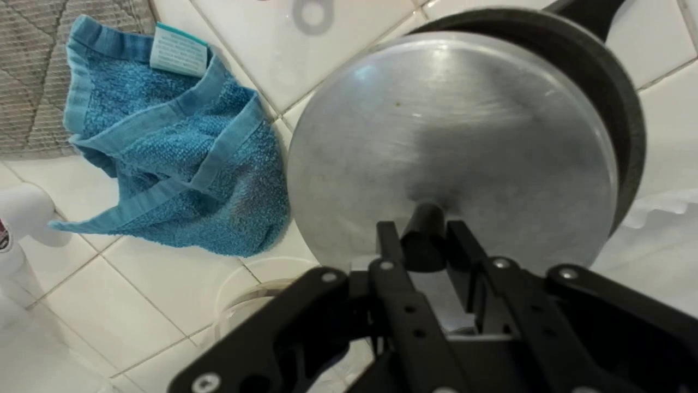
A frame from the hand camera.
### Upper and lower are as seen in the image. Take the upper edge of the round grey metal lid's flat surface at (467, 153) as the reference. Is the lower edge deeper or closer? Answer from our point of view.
deeper

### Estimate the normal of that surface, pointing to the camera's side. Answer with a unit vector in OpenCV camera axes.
[-0.31, 0.49, -0.82]

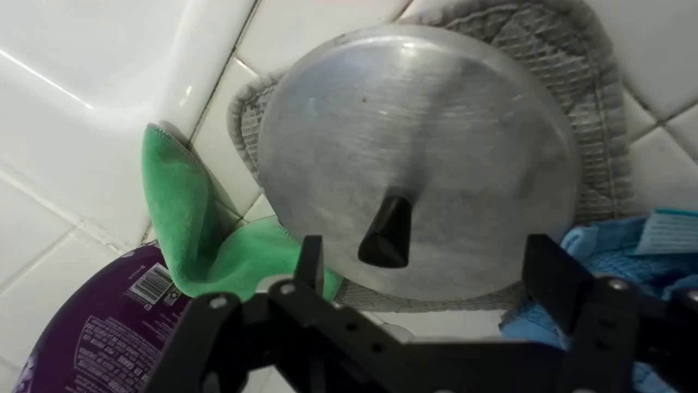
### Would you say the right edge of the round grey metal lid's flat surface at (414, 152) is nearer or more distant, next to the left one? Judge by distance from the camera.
nearer

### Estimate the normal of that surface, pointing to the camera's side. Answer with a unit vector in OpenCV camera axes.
[-0.29, 0.58, -0.76]

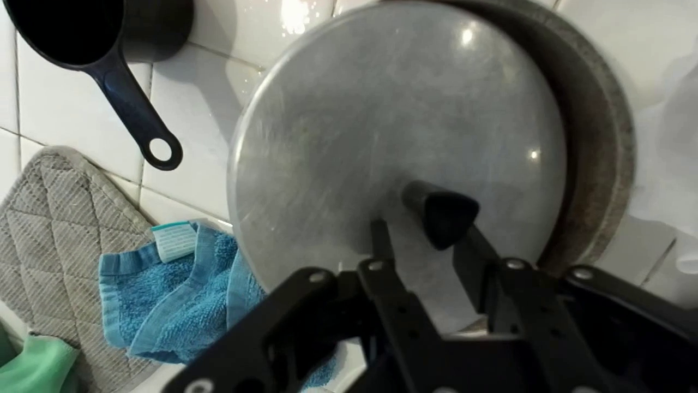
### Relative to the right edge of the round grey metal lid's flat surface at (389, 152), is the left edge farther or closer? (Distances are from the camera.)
closer

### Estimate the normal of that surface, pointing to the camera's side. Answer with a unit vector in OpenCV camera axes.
[0.10, 0.23, -0.97]

